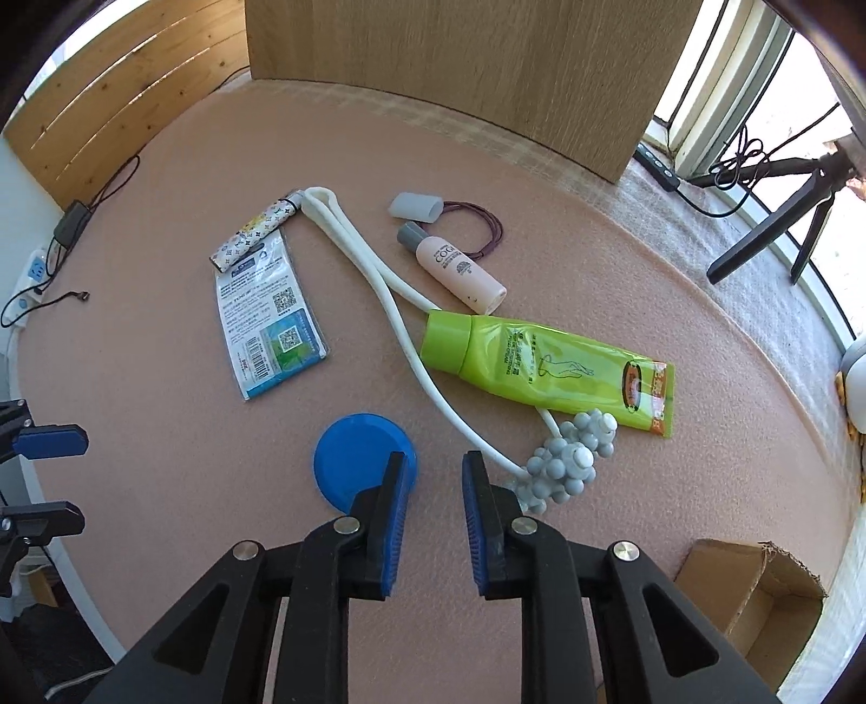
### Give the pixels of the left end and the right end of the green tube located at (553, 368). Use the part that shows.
(423, 336) and (679, 404)

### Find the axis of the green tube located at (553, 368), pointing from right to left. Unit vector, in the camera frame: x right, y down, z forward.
[-0.97, -0.22, -0.13]

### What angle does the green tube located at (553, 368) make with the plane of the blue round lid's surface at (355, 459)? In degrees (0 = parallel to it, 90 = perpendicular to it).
13 degrees.

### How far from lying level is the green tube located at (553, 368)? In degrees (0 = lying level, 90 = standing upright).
12 degrees.

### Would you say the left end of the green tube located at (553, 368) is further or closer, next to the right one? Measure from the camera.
Closer.

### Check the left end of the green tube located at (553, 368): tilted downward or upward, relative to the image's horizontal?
Up.

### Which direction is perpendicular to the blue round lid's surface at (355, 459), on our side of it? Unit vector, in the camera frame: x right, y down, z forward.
[-0.03, -0.35, -0.94]

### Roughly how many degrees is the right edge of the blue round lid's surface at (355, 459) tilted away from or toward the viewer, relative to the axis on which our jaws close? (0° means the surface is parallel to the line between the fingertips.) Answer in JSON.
{"direction": "toward", "degrees": 2}

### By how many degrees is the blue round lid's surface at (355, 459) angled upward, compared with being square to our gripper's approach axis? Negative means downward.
31

